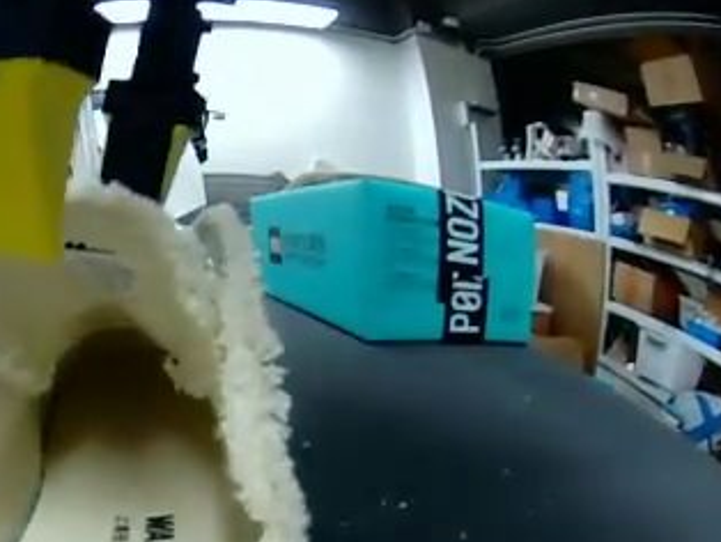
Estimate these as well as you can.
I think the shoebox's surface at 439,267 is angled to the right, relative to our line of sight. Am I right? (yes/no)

yes

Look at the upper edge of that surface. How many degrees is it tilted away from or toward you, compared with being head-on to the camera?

8° toward

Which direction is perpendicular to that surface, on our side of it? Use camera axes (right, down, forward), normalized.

[0.47, 0.10, -0.87]

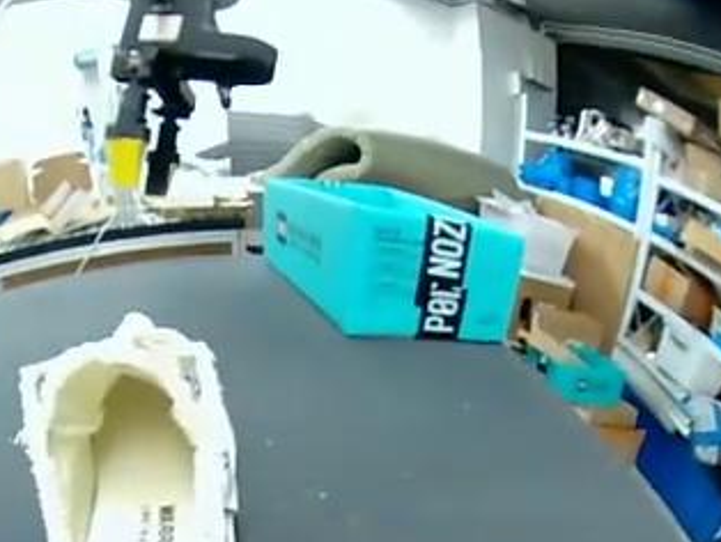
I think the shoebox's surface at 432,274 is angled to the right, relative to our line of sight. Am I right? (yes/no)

yes

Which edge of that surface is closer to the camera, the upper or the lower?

upper

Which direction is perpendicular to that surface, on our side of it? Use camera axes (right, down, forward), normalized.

[0.40, 0.27, -0.87]

